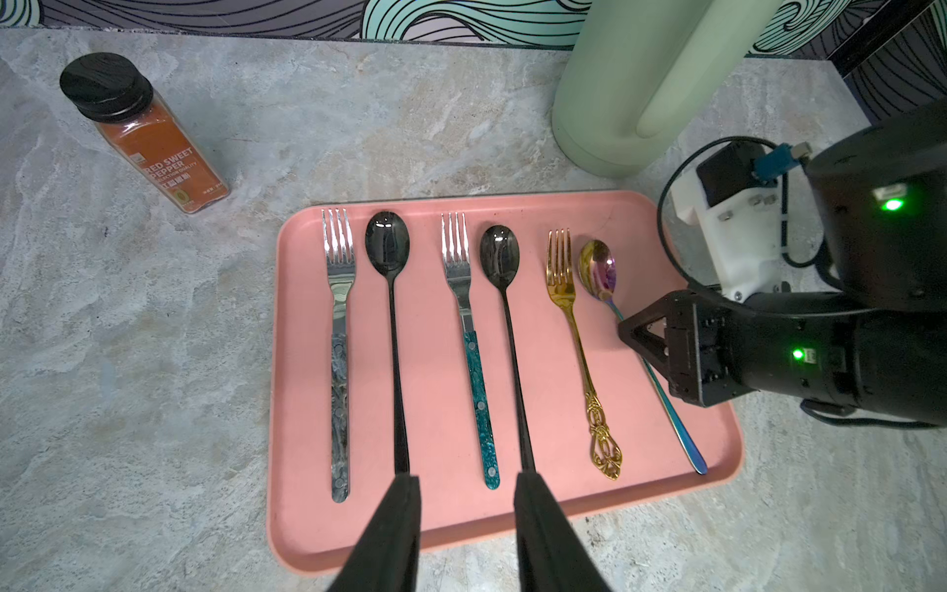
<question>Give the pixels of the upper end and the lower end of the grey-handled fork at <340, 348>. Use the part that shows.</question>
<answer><341, 209> and <338, 502></answer>
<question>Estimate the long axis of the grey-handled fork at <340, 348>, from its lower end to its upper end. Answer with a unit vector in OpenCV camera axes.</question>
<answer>x=-0.13, y=-0.93, z=0.35</answer>
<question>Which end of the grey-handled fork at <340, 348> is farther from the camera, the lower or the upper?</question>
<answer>upper</answer>
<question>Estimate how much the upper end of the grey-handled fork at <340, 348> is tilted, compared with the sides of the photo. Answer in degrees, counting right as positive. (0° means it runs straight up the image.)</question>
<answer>1</answer>
